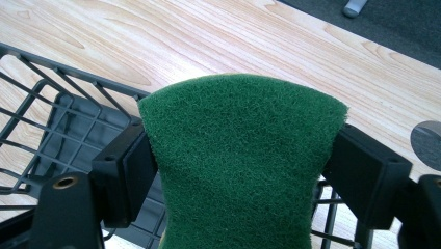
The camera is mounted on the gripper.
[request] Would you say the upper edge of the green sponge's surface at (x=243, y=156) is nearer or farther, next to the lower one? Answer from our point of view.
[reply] nearer
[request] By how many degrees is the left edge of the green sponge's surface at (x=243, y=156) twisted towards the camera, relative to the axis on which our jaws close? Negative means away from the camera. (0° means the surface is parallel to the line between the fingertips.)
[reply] -1
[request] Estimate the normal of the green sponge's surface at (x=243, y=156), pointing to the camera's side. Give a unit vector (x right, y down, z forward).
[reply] x=-0.01, y=0.07, z=-1.00
